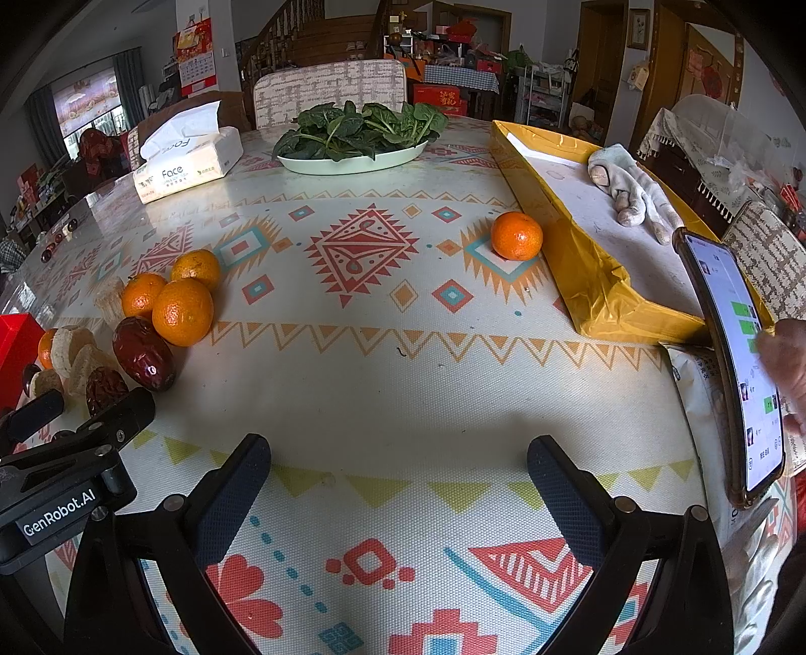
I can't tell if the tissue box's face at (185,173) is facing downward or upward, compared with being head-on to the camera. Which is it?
downward
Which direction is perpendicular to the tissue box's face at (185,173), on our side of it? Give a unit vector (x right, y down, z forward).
x=0.12, y=0.75, z=-0.66
